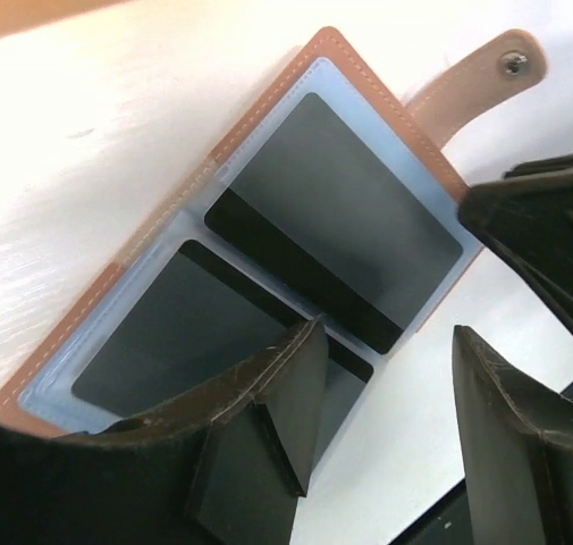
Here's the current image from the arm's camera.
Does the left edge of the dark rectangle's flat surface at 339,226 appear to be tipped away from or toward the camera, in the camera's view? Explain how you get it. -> Normal (right, down, forward): x=0.35, y=0.14, z=-0.93
Result: toward
